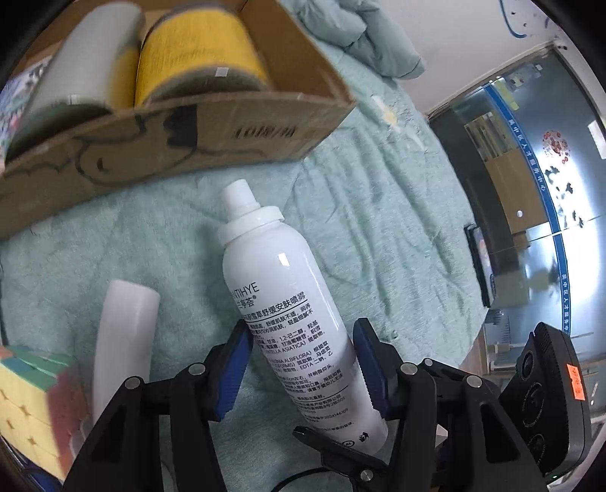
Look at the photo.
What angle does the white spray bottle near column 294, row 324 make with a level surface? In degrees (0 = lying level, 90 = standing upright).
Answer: 2 deg.
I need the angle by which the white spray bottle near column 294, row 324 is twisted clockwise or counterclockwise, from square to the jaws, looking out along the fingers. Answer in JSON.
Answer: {"direction": "counterclockwise", "degrees": 26}
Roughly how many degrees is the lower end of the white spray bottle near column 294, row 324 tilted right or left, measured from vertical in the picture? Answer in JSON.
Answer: {"direction": "right", "degrees": 27}
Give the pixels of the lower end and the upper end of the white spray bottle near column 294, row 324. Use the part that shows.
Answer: column 368, row 457 and column 229, row 184
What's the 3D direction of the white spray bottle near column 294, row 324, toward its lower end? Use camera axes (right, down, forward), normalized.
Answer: x=0.43, y=0.90, z=-0.03
